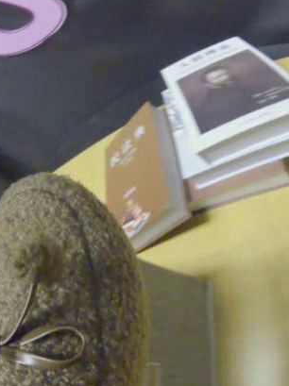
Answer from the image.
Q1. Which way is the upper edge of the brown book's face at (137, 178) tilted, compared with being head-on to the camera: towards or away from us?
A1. away from us

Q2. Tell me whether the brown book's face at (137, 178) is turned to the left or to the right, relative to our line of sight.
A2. to the left

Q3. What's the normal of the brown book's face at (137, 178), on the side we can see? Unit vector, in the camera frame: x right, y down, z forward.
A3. [-0.82, -0.32, -0.48]

